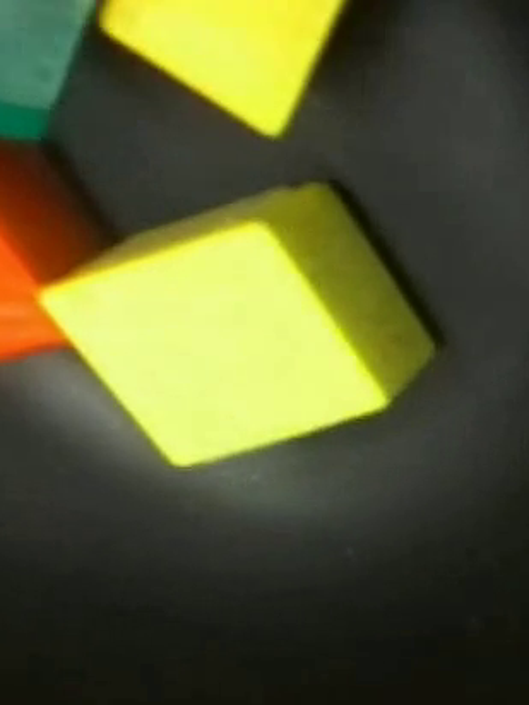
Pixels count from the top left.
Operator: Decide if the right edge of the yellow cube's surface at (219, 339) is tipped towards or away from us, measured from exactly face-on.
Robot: Towards us.
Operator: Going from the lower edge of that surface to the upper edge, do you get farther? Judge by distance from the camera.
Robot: No.
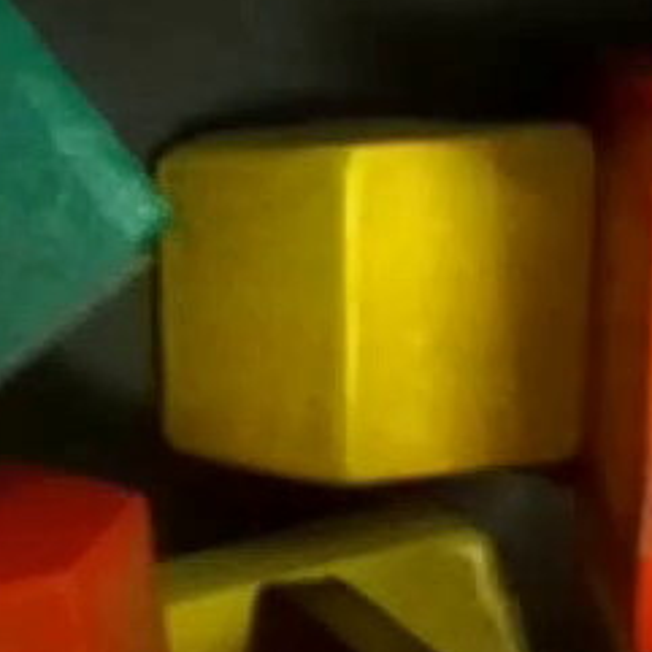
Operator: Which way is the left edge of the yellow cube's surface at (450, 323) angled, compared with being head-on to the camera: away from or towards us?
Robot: Towards us.
